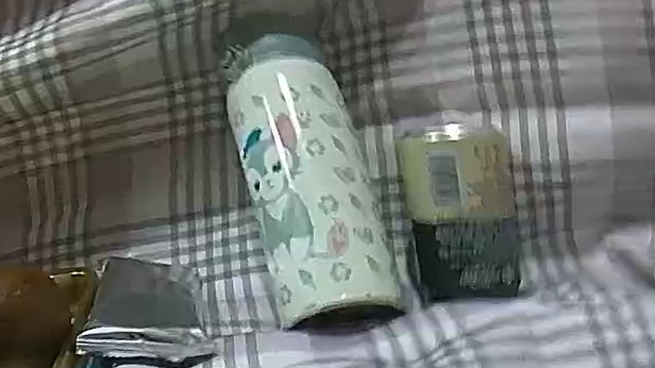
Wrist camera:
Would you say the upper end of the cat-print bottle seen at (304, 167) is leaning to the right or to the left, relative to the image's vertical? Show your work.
Ends: upper (258, 17); lower (343, 320)
Result: Left.
